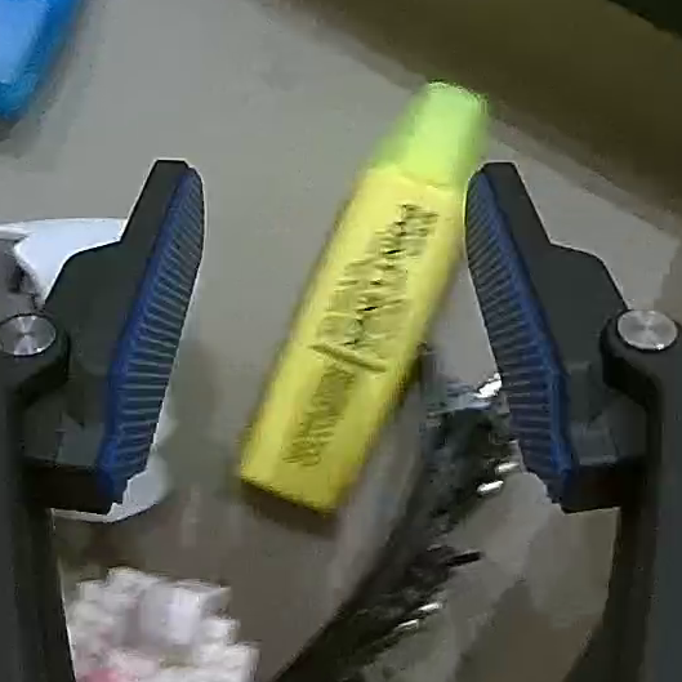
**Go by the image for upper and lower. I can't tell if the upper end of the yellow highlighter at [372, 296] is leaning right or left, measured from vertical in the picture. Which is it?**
Right.

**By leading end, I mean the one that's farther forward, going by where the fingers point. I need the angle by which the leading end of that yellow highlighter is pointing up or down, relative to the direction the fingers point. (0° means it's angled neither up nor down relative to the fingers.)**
Up by 35 deg.

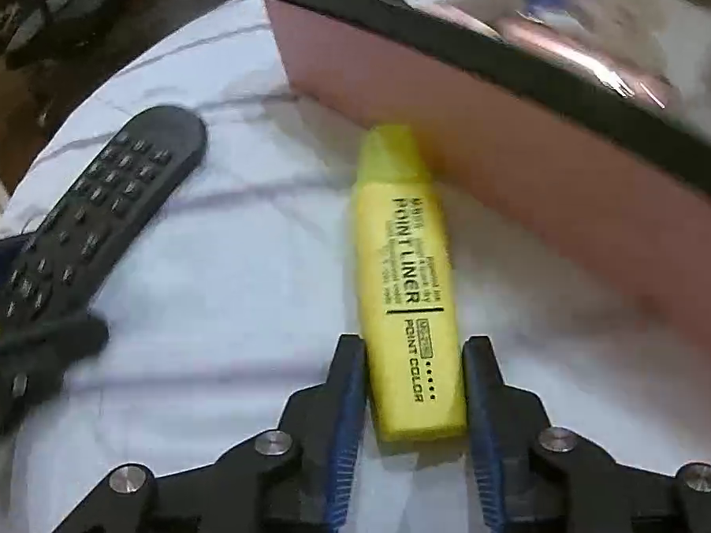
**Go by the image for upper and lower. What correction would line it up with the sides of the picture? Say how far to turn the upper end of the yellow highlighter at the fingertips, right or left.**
Turn it right by 7 deg.

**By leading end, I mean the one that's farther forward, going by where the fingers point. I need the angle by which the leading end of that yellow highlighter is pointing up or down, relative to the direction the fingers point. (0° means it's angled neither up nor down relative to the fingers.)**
Up by 38 deg.

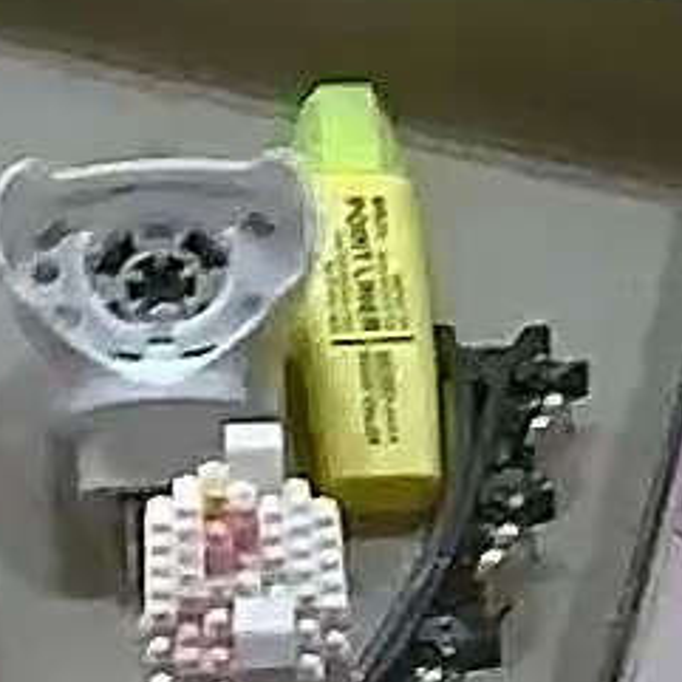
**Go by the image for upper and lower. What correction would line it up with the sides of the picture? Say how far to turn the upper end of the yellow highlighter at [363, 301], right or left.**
Turn it right by 3 deg.

